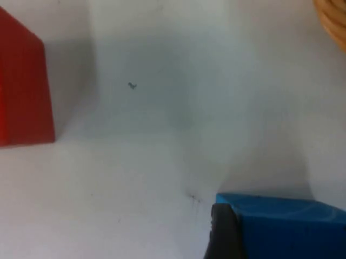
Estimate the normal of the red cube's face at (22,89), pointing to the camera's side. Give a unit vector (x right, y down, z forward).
[0.99, -0.09, 0.07]
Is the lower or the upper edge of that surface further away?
upper
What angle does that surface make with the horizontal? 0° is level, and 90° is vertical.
89°
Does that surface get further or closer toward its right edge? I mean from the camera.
further
